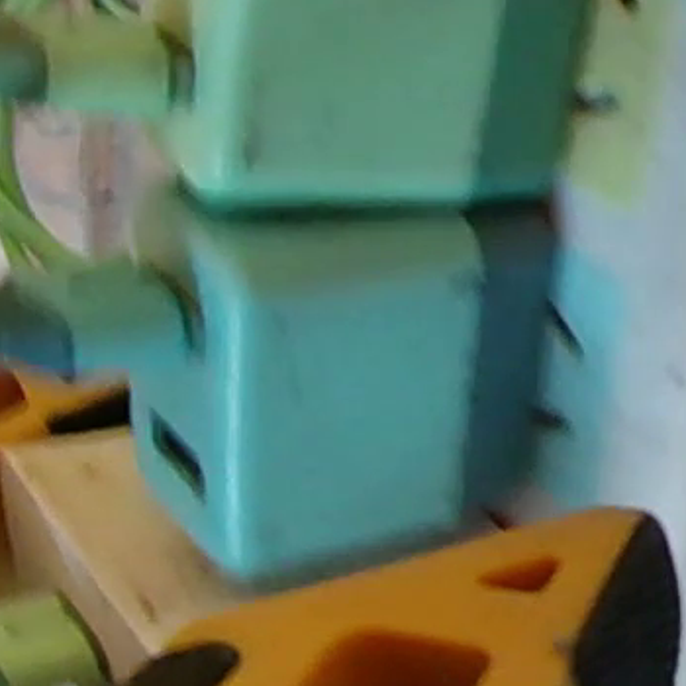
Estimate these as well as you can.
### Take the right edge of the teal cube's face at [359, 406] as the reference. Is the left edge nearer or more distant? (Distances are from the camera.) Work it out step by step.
Normal (right, down, forward): (0.50, 0.45, -0.74)
Result: nearer

